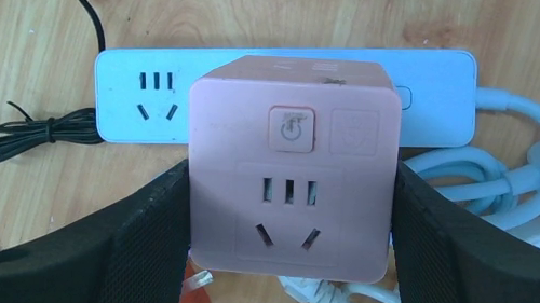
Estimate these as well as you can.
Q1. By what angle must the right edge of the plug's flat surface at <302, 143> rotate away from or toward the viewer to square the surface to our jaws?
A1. turn it away from the viewer by 3 degrees

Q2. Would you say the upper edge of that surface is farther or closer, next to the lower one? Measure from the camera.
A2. closer

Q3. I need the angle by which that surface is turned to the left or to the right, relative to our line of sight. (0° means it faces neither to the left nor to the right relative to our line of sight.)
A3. left by 4 degrees

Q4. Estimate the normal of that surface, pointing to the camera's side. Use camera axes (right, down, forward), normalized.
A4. x=-0.14, y=0.22, z=-0.96

